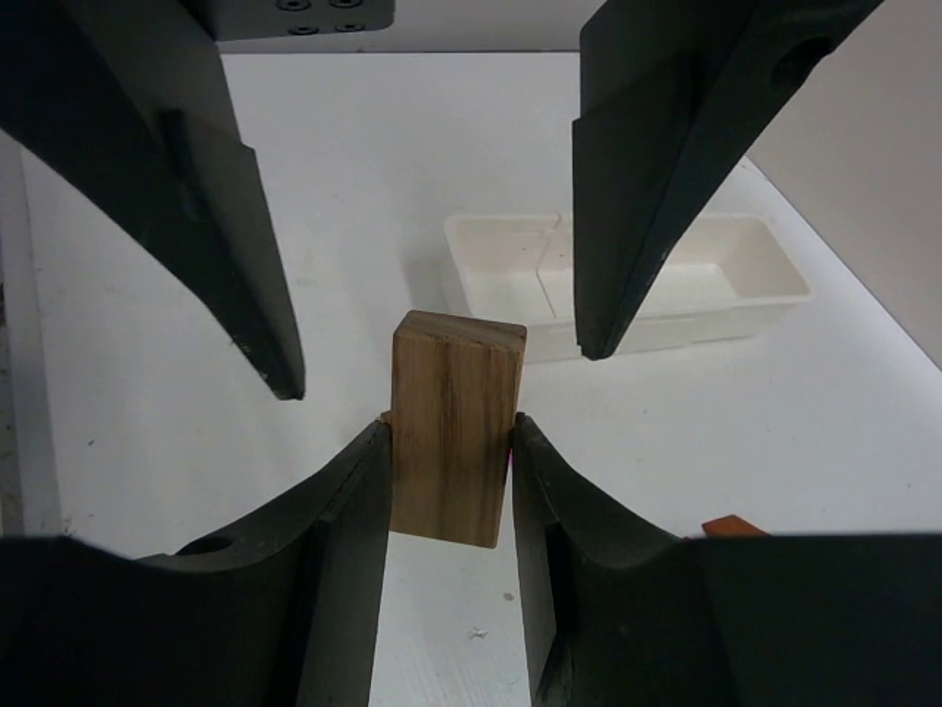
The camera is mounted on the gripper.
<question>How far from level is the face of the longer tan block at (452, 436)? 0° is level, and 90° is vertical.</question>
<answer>62 degrees</answer>
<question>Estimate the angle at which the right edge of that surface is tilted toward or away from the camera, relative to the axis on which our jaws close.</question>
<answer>Toward by 7 degrees</answer>
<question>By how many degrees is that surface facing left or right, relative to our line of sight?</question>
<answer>Left by 10 degrees</answer>
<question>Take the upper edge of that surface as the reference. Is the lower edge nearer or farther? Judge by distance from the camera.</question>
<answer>Farther</answer>
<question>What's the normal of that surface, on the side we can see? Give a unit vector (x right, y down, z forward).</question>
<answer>[-0.12, 0.41, -0.90]</answer>
